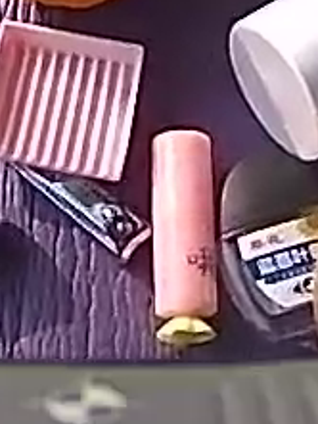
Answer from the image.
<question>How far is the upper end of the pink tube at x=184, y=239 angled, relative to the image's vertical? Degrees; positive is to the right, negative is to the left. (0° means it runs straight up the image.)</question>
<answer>-1</answer>
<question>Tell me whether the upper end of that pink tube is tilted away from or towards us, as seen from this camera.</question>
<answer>Away.</answer>
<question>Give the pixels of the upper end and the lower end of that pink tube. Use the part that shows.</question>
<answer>x=182, y=129 and x=186, y=349</answer>
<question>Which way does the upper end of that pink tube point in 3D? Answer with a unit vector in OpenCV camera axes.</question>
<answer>x=-0.01, y=-0.96, z=0.29</answer>
